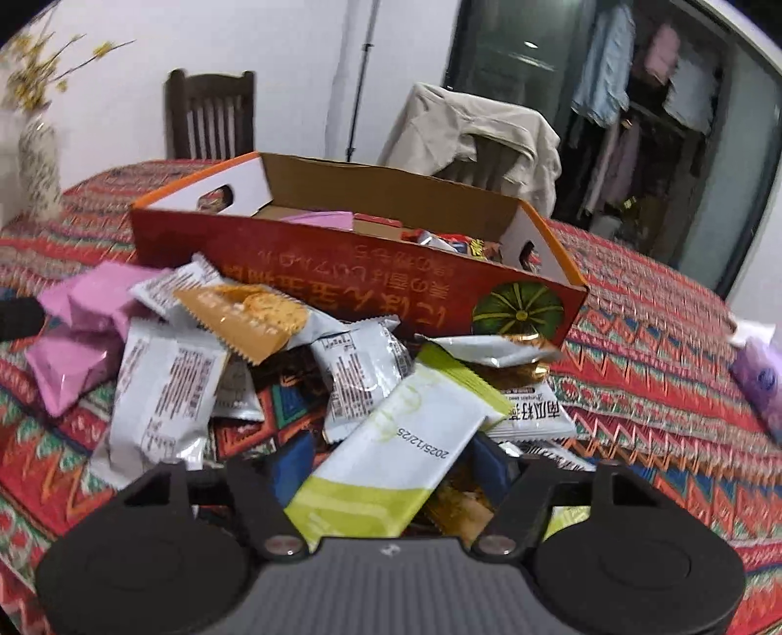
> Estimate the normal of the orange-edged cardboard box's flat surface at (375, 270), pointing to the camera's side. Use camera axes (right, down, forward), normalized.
(-0.14, 0.57, -0.81)
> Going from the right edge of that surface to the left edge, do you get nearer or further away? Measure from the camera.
Further away.
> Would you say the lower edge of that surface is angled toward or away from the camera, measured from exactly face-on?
Away.
